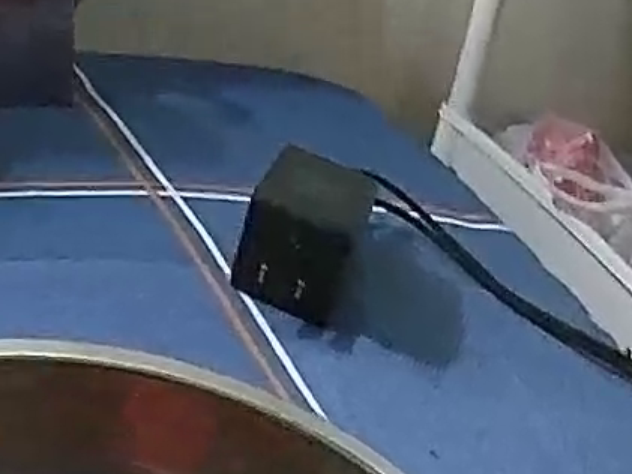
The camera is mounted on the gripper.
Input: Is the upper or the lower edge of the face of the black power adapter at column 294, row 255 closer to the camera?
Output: upper
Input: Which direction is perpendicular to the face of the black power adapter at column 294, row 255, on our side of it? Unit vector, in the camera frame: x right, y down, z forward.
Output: (-0.15, 0.36, -0.92)
